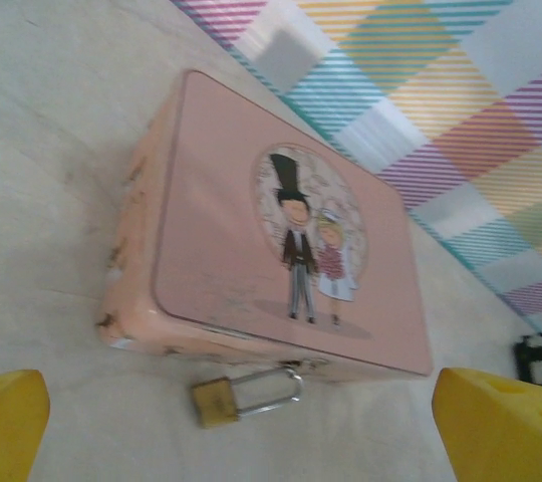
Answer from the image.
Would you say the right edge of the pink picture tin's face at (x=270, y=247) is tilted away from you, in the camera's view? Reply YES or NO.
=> YES
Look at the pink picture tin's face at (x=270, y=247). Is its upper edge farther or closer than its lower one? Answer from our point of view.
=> Farther.
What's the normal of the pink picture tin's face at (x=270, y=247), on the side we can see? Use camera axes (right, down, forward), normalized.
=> (0.64, -0.36, -0.68)
